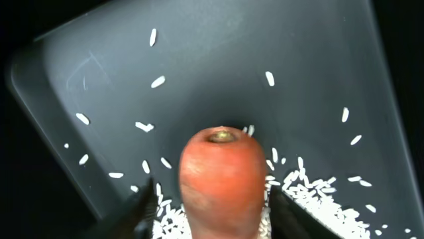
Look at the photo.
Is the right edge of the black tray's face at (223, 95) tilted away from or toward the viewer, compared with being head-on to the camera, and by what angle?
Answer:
away from the viewer by 5 degrees
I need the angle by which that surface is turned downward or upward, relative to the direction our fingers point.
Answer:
upward by 14 degrees
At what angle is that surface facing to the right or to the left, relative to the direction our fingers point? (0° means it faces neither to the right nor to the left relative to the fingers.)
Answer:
to the right by 3 degrees
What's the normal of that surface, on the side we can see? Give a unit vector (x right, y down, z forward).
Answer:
[0.04, 0.21, -0.98]
